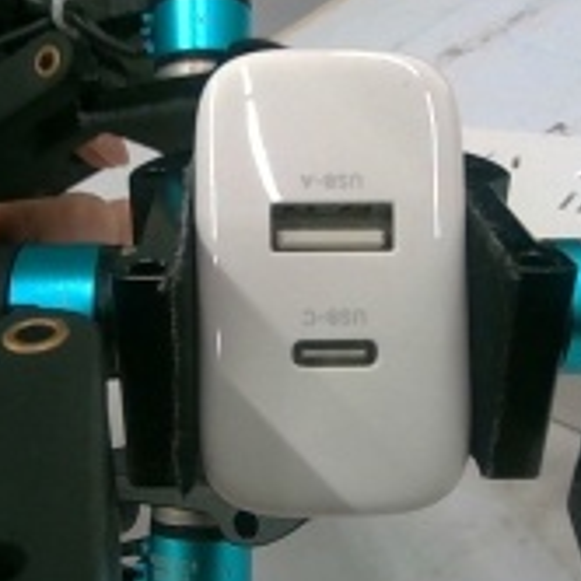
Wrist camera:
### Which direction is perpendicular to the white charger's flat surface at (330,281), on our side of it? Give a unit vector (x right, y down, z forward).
[0.06, 0.00, -1.00]

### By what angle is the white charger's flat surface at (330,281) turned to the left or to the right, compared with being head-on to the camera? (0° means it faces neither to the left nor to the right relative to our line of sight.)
Right by 6°.

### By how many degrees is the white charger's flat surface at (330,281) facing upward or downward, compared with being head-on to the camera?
Up by 1°.

